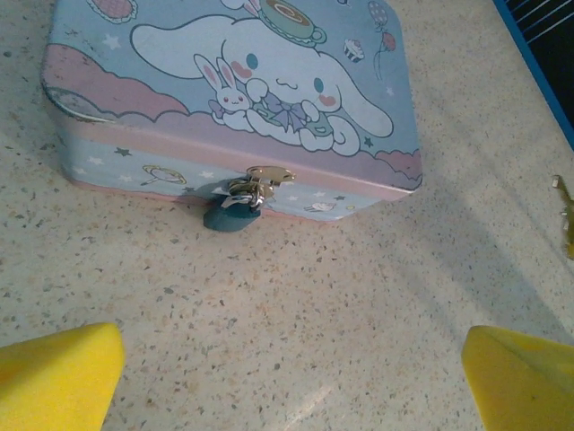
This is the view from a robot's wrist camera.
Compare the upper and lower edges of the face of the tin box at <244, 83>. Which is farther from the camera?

the upper edge

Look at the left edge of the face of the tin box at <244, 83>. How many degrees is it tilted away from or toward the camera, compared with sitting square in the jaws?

30 deg toward the camera

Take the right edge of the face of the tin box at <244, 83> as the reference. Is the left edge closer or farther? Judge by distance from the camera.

closer

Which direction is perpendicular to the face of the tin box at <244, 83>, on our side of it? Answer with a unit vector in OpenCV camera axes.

(0.49, -0.27, -0.83)

